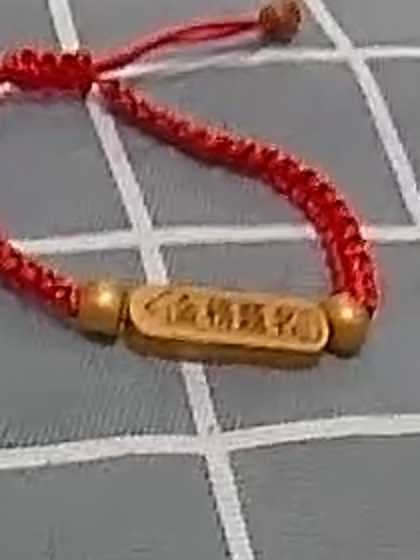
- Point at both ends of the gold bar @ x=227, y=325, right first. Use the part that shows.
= x=327, y=334 and x=125, y=317
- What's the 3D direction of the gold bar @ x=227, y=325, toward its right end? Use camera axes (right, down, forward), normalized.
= x=0.96, y=0.06, z=0.28
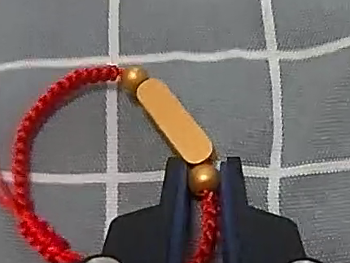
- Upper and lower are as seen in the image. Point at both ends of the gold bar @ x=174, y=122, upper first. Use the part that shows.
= x=142, y=82 and x=206, y=162
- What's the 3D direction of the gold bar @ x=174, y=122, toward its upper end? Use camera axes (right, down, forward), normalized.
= x=-0.54, y=-0.69, z=0.48
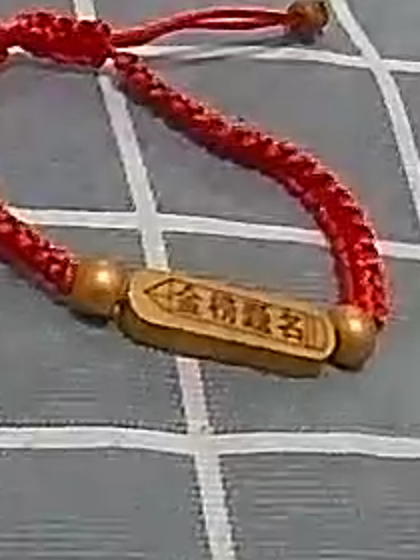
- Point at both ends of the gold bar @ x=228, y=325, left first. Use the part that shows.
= x=120, y=303 and x=335, y=348
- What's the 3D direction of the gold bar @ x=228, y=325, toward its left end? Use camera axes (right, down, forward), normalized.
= x=-0.93, y=-0.18, z=-0.32
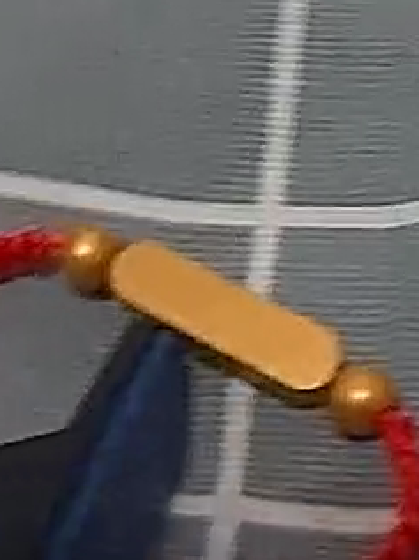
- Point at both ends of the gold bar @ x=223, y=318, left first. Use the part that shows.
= x=115, y=254 and x=334, y=380
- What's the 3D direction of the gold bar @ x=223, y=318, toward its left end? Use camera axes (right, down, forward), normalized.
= x=-0.82, y=-0.46, z=0.34
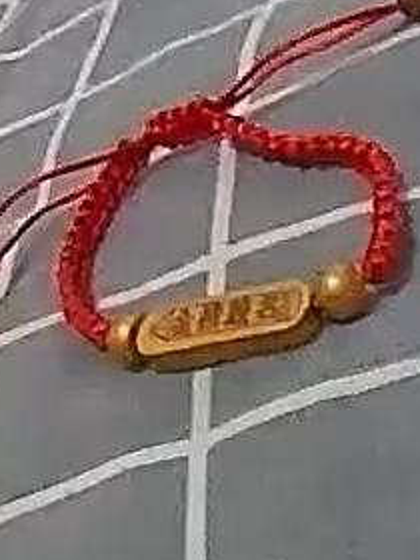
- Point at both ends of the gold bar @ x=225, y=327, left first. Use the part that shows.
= x=134, y=345 and x=317, y=309
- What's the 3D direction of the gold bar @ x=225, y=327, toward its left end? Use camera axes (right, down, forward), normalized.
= x=-0.87, y=0.15, z=0.48
